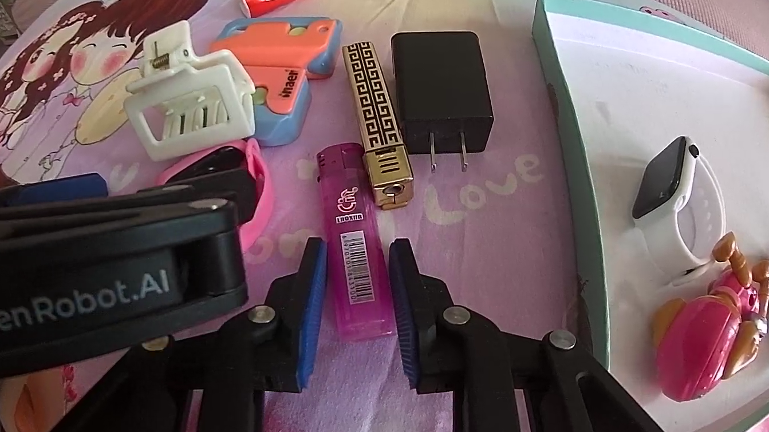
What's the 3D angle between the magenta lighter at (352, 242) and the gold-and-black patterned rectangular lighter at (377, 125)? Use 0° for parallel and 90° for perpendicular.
5 degrees.
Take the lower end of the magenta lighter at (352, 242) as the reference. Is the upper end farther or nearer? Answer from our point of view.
Farther.
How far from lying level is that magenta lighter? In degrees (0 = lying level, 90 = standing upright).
2 degrees.
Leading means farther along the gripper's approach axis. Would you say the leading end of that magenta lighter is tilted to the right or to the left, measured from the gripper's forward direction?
Left.
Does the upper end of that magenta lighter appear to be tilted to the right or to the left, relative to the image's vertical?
Left.
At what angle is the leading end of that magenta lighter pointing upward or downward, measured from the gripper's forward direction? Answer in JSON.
{"direction": "up", "degrees": 37}
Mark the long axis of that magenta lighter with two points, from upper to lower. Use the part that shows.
(336, 144) and (370, 338)
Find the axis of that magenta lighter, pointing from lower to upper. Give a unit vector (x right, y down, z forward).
x=-0.20, y=-0.87, z=0.45
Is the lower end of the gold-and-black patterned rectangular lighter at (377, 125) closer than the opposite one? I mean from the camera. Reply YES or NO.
YES
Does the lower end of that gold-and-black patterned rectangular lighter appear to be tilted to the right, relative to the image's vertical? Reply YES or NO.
YES
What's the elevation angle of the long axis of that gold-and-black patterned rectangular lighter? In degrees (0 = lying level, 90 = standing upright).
3 degrees.
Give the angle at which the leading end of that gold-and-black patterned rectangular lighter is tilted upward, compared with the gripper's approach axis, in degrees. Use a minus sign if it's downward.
43
